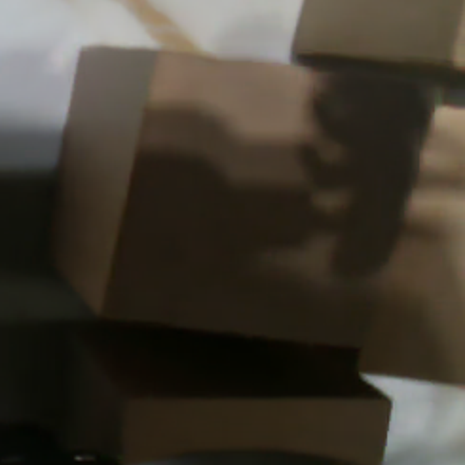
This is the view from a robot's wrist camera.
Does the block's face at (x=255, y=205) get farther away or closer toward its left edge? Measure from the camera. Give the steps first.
Normal (right, down, forward): [0.39, 0.21, -0.90]
Result: Closer
